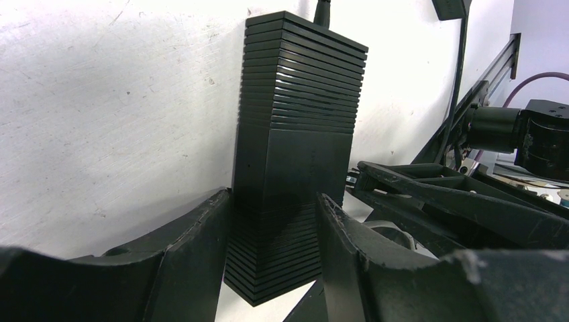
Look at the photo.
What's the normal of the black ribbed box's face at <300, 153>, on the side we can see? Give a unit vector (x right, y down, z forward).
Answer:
(0.67, 0.19, -0.72)
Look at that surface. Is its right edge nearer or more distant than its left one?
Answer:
More distant
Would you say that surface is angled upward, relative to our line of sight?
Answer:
Nope
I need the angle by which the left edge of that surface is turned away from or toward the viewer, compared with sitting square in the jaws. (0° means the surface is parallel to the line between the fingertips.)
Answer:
Toward by 42°
